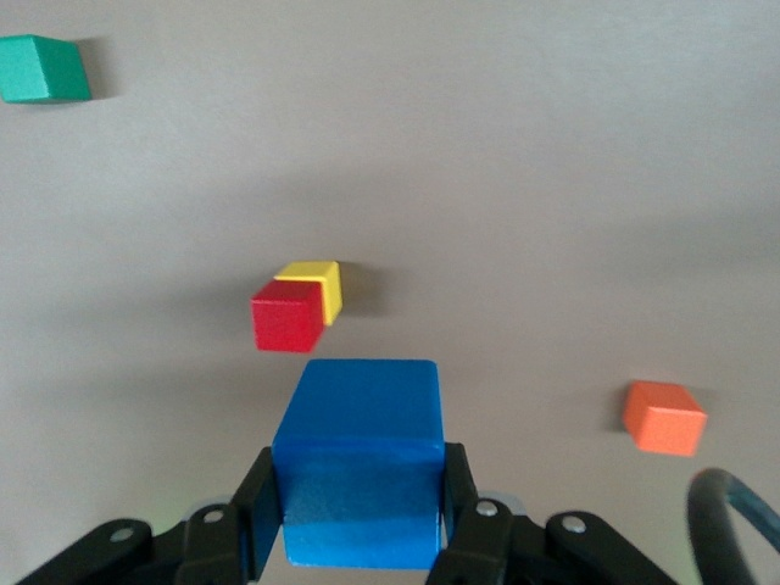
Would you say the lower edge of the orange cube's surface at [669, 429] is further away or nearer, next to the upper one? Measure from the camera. further away
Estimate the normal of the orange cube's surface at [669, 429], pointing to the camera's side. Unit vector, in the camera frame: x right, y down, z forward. [-0.15, 0.32, -0.94]
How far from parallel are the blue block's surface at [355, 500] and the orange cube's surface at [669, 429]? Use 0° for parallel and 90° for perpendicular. 5 degrees
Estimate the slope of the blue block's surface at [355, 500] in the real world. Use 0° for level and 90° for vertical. 6 degrees
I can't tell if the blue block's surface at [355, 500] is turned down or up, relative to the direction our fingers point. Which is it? down
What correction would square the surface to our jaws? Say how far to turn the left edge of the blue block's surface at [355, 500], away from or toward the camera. turn it 4 degrees toward the camera
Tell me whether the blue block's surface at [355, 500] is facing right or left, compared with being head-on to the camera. left
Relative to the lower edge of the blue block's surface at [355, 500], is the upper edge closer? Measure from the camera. yes
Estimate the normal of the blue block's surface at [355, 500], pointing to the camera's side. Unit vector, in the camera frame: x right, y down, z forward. [-0.07, 0.28, -0.96]
